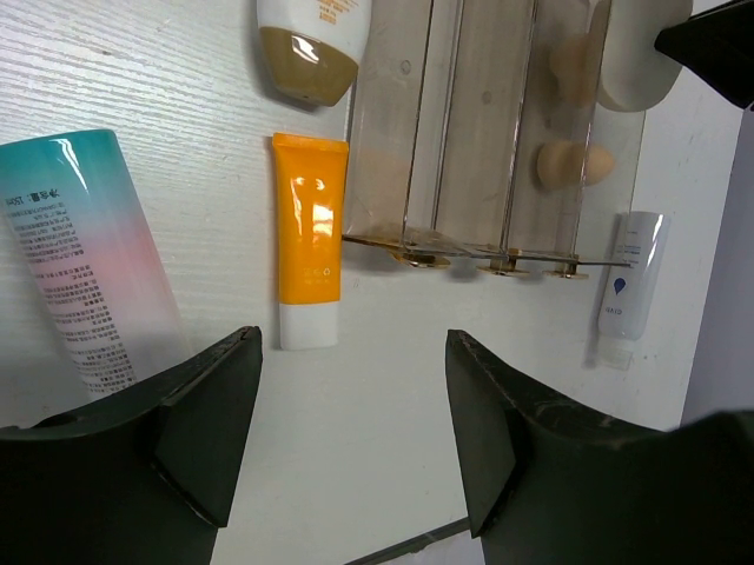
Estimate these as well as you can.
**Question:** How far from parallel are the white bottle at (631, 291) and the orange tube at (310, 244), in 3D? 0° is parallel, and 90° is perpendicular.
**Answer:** 12 degrees

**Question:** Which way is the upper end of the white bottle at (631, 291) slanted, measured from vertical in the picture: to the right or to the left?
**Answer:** right

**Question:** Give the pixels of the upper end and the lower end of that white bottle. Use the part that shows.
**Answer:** (651, 212) and (610, 366)

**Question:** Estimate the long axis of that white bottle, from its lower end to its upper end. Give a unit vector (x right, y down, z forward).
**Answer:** (0.23, -0.97, -0.04)

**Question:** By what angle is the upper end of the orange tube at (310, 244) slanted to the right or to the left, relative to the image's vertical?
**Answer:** 1 degree right

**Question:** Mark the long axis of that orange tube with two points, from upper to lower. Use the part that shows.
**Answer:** (313, 135) and (308, 349)

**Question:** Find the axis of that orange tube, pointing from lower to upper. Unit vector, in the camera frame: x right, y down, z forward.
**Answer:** (0.03, -1.00, -0.06)

